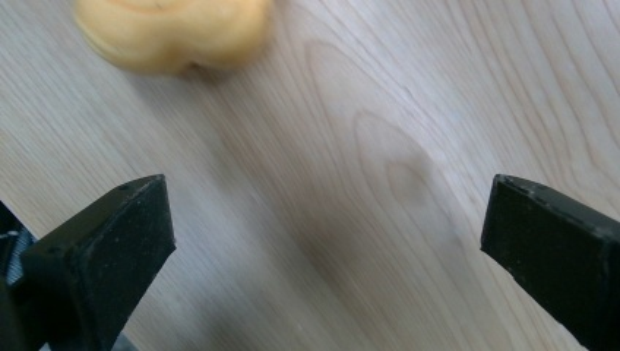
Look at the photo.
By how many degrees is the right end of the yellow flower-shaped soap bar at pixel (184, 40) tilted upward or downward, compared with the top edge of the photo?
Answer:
1 deg up
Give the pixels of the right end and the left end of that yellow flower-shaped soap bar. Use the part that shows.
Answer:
(271, 39) and (82, 41)
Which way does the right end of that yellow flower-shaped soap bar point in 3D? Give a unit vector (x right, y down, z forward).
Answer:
(1.00, -0.03, 0.06)
